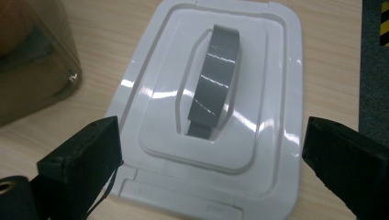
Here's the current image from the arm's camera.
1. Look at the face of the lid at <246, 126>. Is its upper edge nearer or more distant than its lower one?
More distant
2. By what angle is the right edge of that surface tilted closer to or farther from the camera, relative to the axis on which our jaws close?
3 degrees closer
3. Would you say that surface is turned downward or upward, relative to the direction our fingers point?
Up
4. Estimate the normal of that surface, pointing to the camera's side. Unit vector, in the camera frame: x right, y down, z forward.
[-0.04, -0.45, -0.89]
